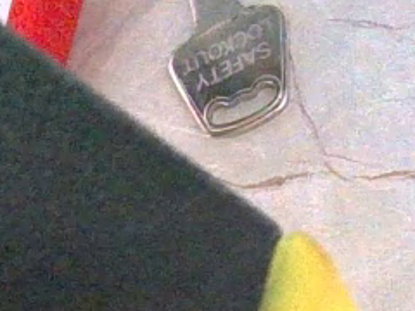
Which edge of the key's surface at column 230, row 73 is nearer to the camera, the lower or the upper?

the lower edge

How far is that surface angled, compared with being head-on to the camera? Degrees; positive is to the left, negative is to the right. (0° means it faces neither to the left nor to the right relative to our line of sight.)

13

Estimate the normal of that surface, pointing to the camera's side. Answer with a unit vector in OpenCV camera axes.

x=-0.24, y=-0.22, z=-0.94

